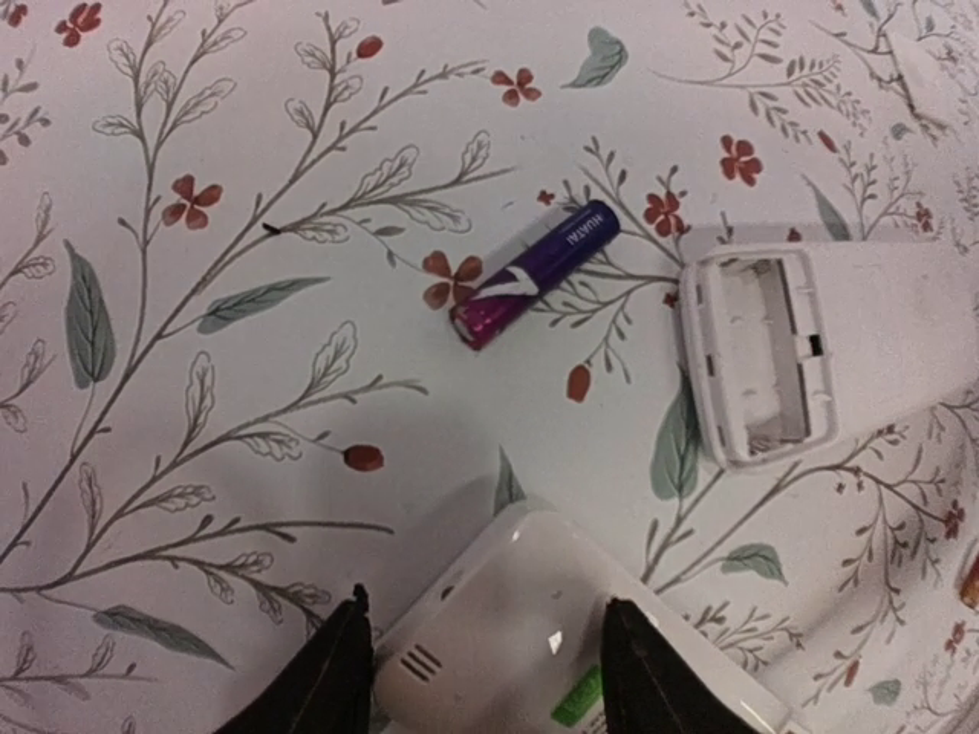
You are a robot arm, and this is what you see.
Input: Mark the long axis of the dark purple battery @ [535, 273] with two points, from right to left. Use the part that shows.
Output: [611, 211] and [460, 336]
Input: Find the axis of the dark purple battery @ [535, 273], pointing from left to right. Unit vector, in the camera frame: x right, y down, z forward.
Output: x=0.74, y=-0.64, z=0.21
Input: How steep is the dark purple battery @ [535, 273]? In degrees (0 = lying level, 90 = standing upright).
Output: 0 deg.
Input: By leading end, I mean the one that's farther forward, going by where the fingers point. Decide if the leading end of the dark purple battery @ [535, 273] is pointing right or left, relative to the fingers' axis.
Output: Right.
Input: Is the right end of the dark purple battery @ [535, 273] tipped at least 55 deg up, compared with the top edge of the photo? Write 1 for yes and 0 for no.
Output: 0
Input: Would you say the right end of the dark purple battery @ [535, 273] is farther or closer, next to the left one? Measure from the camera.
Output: Farther.
